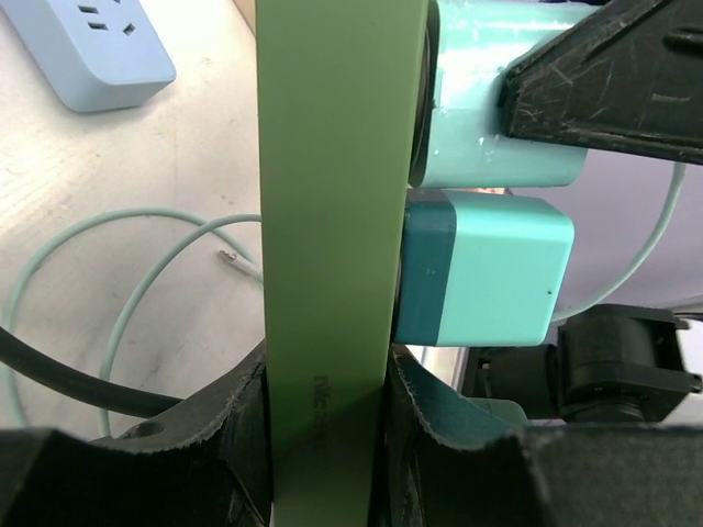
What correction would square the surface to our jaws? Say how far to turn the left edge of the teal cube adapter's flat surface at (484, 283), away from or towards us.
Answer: Turn it away from us by 2 deg.
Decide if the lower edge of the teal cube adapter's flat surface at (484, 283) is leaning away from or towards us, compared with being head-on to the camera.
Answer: Away.
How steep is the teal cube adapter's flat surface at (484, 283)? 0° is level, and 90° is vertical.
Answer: 59 deg.
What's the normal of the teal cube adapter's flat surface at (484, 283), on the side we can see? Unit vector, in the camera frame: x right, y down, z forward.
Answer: (0.03, 0.36, -0.93)
